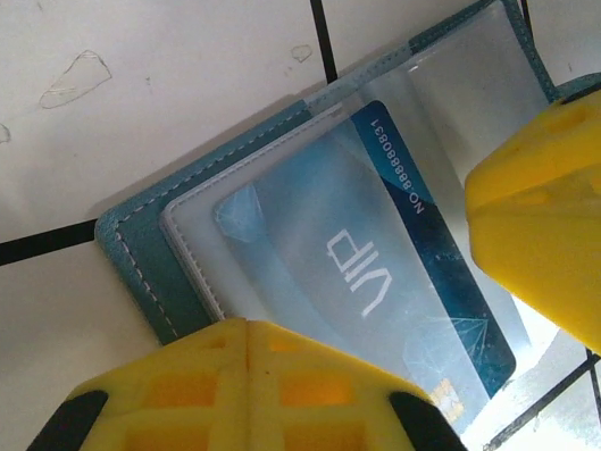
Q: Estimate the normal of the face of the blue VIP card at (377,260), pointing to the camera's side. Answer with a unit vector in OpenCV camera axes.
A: x=0.52, y=-0.02, z=-0.85
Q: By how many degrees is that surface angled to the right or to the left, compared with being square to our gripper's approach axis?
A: To the right by 28 deg
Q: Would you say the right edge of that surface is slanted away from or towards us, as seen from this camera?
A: Away from us
